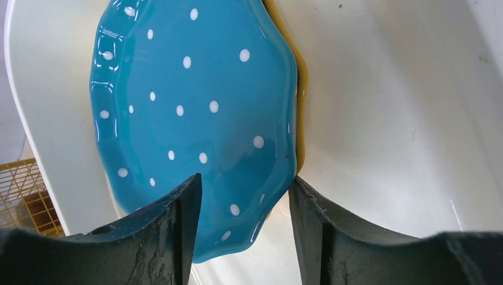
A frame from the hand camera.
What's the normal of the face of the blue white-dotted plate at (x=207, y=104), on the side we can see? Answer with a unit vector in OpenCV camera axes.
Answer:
(-0.55, 0.15, -0.82)
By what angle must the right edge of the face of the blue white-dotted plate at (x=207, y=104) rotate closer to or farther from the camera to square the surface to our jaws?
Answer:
turn it 34 deg farther from the camera
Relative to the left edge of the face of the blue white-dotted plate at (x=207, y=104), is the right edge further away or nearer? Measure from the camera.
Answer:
nearer
